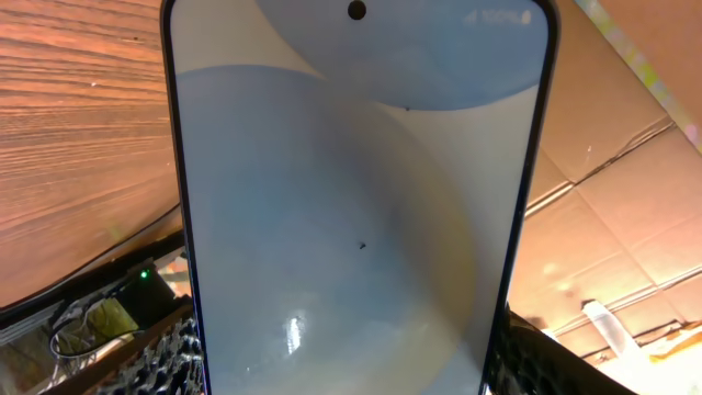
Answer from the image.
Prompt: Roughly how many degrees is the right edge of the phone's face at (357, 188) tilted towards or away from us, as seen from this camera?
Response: 1° towards us

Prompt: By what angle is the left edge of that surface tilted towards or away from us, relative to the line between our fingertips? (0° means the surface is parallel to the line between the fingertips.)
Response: 2° away from us

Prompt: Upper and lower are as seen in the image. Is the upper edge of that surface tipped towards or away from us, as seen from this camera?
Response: towards us

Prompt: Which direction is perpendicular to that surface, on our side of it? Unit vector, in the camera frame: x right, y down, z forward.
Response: (-0.04, 0.29, -0.95)

